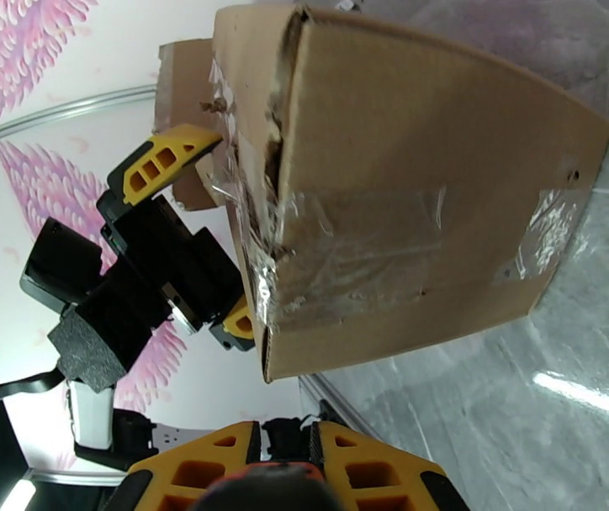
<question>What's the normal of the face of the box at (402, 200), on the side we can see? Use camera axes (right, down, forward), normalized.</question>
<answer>(0.29, 0.61, -0.74)</answer>
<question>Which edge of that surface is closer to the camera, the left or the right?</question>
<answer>left</answer>
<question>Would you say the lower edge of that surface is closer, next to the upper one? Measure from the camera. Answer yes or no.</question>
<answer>no</answer>
